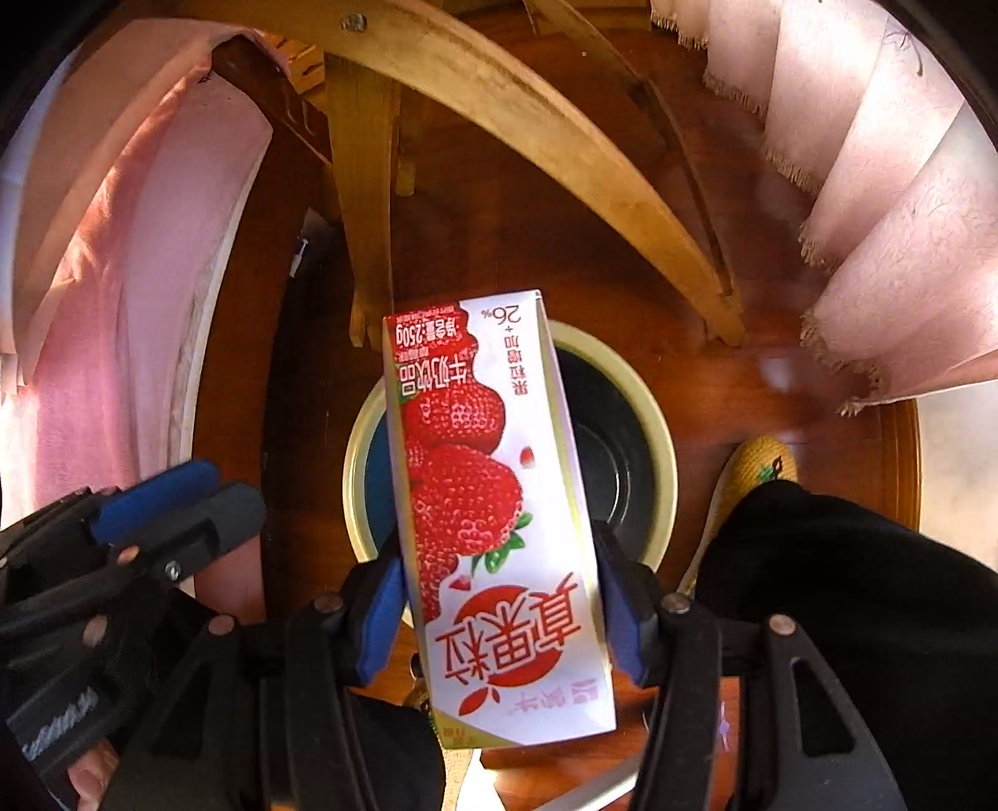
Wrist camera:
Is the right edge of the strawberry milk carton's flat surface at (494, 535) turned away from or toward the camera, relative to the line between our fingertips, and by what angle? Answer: 3° toward.
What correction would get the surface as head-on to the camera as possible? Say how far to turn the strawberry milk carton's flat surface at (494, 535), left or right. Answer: Turn it 4° right.
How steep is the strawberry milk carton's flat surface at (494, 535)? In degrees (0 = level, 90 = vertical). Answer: 14°.
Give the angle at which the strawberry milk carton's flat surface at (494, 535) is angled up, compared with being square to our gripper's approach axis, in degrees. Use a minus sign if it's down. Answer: 30
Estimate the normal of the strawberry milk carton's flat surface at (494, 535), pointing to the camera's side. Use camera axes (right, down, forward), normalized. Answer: (-0.06, -0.32, -0.95)
